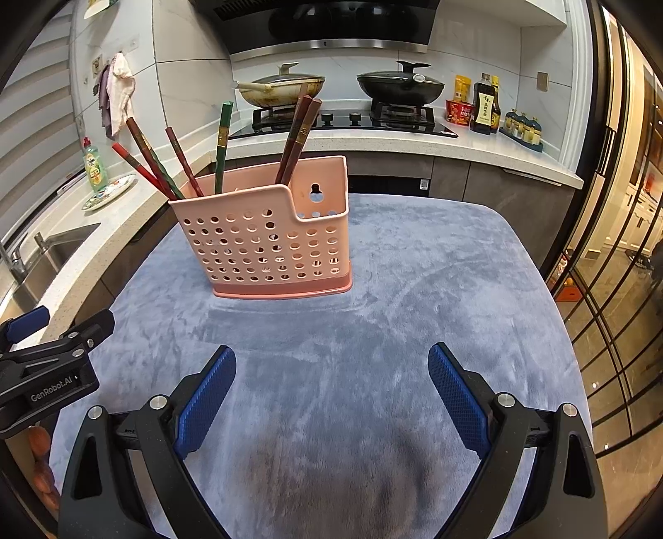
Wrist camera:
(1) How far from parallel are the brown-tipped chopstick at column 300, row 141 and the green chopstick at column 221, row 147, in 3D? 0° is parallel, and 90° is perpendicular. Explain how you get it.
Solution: Ends: lower column 283, row 184; upper column 318, row 98
Axis, upper to lower (right, down, forward): x=-0.39, y=0.63, z=0.67
Other ends: upper column 228, row 101; lower column 218, row 193
Other axis, lower to upper: x=0.33, y=-0.56, z=-0.76
Result: 7 degrees.
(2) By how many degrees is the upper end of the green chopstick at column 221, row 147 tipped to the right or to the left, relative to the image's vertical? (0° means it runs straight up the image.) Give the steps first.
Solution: Ends: upper column 228, row 101; lower column 218, row 193
Result: 6 degrees right.
